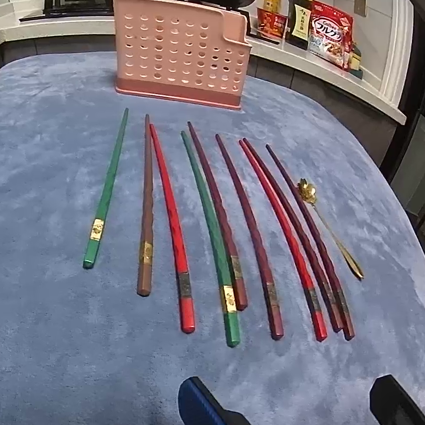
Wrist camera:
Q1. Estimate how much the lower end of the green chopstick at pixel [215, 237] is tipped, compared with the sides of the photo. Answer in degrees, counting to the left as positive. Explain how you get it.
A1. Ends: lower [234, 346]; upper [182, 131]
Result: -13

